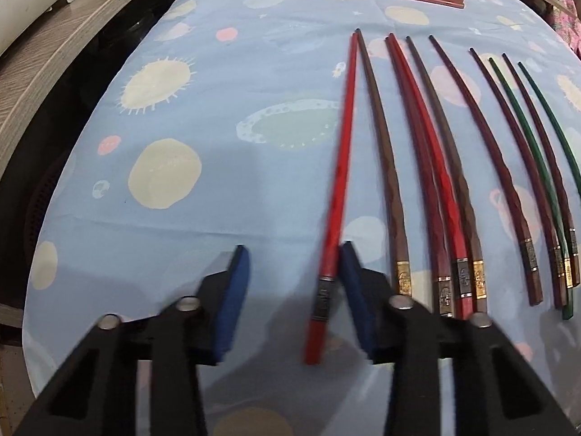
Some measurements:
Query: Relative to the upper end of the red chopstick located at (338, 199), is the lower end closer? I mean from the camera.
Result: Yes
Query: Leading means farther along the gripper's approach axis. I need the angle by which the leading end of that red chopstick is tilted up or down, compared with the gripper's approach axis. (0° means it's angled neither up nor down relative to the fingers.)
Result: Up by 45 degrees
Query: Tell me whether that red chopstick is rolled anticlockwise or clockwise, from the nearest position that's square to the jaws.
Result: Clockwise
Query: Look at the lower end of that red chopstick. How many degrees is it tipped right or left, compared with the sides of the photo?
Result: Left by 7 degrees
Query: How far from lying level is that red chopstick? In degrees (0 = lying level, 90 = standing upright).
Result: 0 degrees
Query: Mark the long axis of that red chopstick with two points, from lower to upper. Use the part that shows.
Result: (310, 364) and (353, 32)
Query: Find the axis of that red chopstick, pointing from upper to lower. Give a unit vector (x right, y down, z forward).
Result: [-0.19, 0.91, -0.37]
